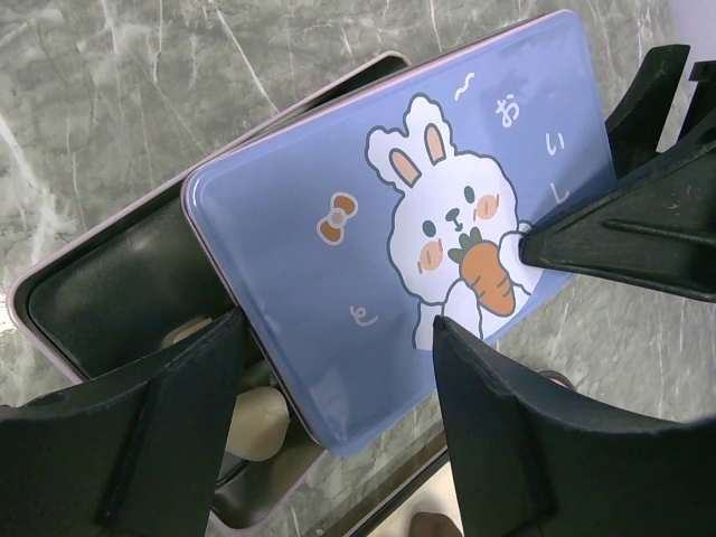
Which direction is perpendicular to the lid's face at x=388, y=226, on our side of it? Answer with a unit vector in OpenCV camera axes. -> (0.45, 0.06, -0.89)
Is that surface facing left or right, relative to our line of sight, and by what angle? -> right by 31°
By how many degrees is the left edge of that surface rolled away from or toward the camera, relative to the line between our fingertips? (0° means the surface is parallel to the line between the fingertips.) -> toward the camera by 27°
